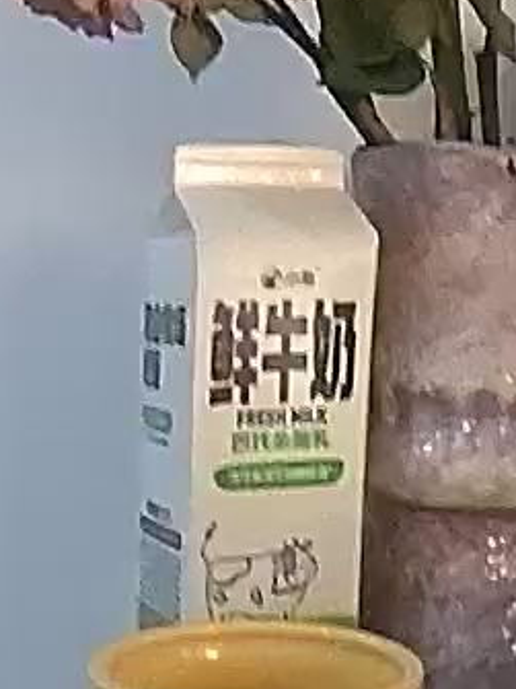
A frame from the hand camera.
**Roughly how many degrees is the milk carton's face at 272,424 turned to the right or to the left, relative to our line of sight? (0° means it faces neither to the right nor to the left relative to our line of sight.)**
Right by 20 degrees.

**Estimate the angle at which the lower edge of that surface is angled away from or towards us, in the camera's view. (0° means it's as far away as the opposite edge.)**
Away by 6 degrees.

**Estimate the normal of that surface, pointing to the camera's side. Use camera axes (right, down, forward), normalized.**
(0.33, 0.05, -0.94)

